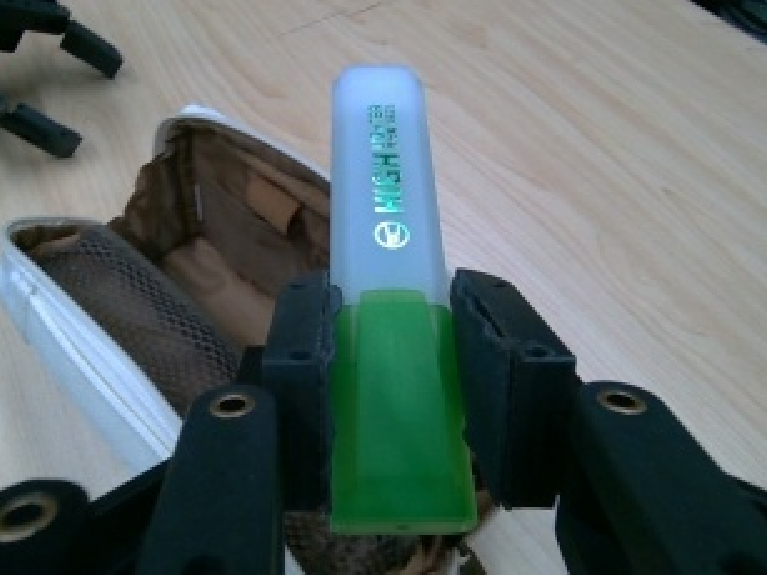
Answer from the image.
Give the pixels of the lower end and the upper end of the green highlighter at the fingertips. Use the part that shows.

(407, 532) and (378, 64)

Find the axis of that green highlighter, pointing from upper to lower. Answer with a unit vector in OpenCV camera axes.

(0.04, 0.85, -0.52)

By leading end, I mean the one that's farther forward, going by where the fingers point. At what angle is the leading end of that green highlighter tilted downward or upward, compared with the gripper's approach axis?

up by 39°

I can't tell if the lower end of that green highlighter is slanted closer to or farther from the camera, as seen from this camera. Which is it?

closer

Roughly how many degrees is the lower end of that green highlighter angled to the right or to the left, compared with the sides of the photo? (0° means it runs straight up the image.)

right by 4°

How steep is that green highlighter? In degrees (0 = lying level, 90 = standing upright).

0°

